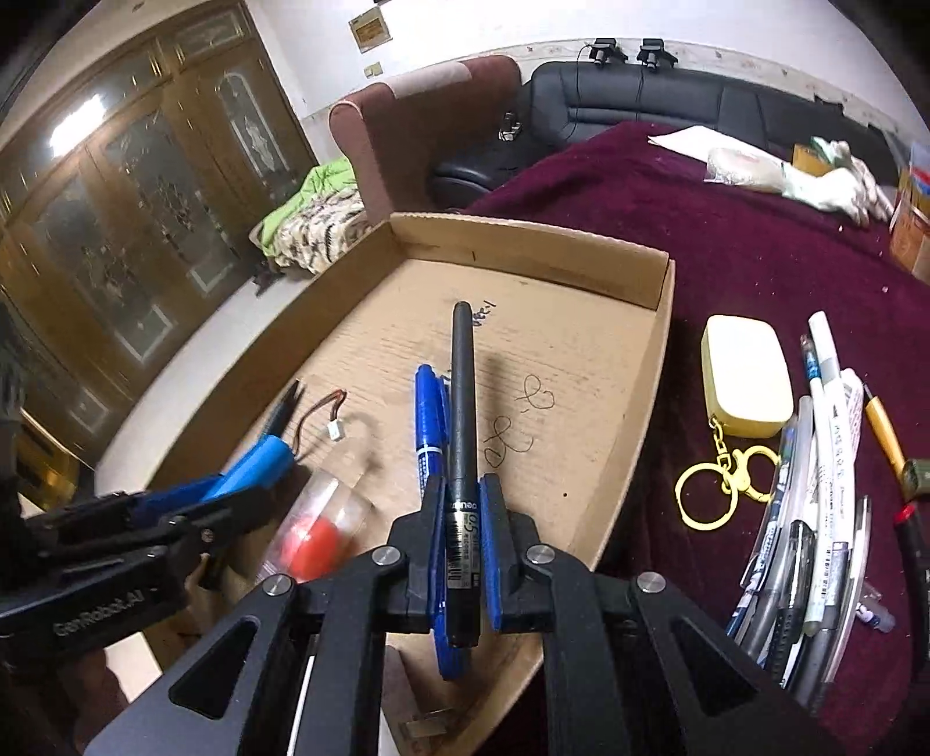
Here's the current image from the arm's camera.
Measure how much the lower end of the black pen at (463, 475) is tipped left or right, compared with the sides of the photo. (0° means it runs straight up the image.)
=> 0°.
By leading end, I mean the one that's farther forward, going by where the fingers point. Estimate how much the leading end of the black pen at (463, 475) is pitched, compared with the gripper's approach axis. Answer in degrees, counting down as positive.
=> -41
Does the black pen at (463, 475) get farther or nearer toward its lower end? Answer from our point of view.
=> Nearer.
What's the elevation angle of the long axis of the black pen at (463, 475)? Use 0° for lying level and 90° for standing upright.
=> 3°.
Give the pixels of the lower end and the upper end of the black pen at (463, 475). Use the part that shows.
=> (462, 647) and (464, 302)
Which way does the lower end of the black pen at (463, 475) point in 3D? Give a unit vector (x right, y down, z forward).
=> (0.00, 0.81, -0.59)
